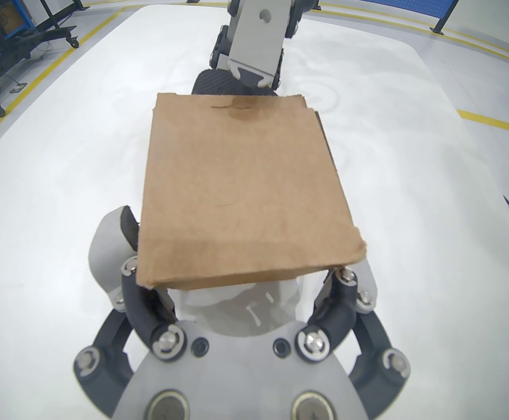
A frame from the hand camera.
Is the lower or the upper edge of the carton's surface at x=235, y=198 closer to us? The lower edge
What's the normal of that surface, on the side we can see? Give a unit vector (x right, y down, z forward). x=0.13, y=-0.42, z=-0.90
